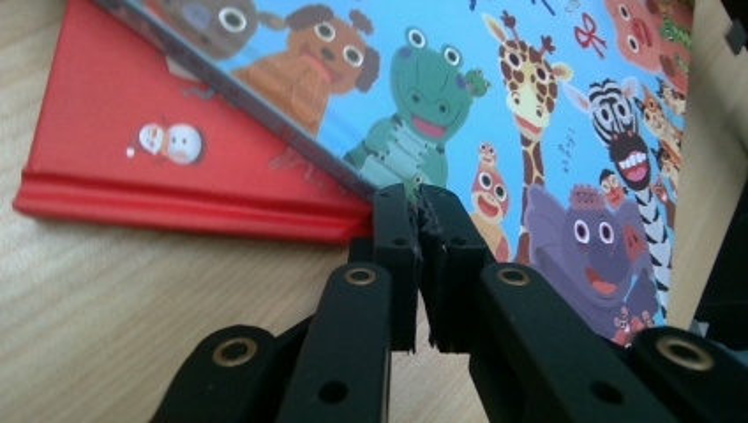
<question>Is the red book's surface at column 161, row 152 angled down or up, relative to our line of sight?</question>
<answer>Up</answer>
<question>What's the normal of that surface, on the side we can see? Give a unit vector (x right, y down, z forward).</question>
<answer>x=0.46, y=-0.21, z=-0.86</answer>
